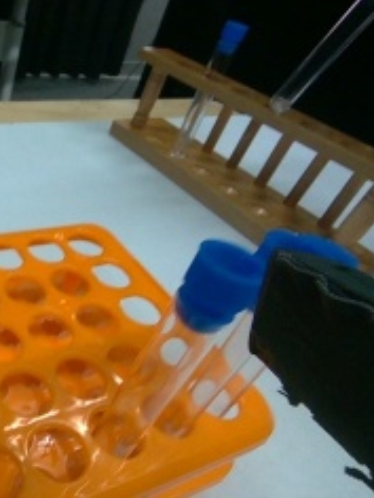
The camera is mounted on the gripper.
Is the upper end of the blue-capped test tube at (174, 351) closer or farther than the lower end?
Closer.
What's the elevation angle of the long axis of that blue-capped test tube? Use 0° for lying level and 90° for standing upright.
88 degrees.
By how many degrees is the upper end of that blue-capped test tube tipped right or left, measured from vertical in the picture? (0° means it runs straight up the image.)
Right by 35 degrees.
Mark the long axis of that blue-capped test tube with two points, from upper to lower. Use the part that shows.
(244, 250) and (104, 450)
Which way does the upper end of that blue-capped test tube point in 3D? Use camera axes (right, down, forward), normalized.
(0.40, -0.74, -0.54)
